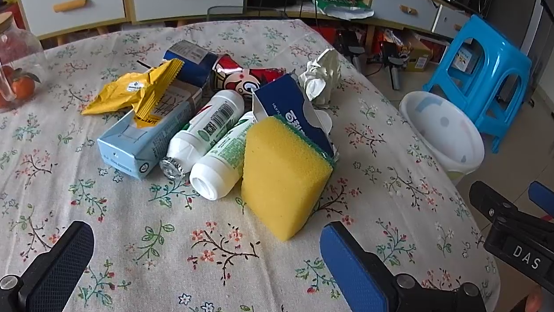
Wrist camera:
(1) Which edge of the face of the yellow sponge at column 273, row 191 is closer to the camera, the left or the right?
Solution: The right edge
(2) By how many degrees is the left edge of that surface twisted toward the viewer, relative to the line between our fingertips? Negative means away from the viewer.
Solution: -55
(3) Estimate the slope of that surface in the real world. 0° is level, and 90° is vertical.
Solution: 90°
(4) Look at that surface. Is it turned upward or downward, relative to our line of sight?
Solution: Downward
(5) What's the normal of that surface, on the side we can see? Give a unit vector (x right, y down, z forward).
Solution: (-0.70, 0.44, -0.57)
